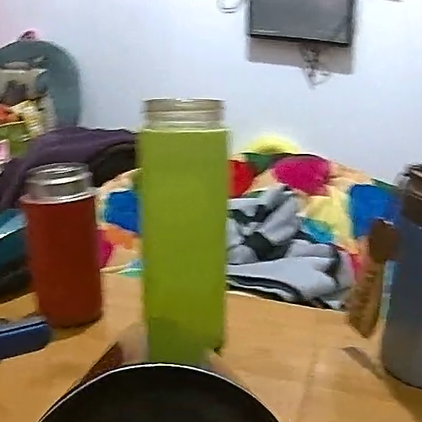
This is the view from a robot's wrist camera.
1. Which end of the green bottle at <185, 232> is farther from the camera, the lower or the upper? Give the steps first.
Ends: upper <177, 98>; lower <190, 367>
Axis, lower to upper (right, down, forward): (-0.02, -0.97, -0.25)
Result: The lower end.
